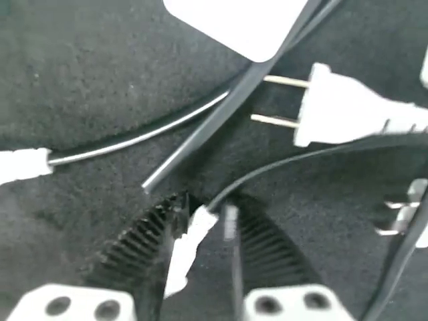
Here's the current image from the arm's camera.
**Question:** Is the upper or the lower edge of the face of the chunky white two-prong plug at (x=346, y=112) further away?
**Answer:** Lower.

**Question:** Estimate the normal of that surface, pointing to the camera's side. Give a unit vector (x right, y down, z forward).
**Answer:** [0.00, 0.52, -0.85]

